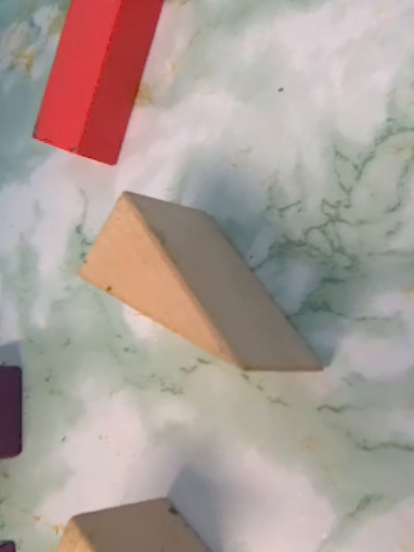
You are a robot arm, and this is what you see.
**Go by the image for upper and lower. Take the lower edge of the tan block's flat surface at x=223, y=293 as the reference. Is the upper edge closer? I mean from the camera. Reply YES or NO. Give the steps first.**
Normal (right, down, forward): (0.52, -0.74, -0.43)
Result: NO

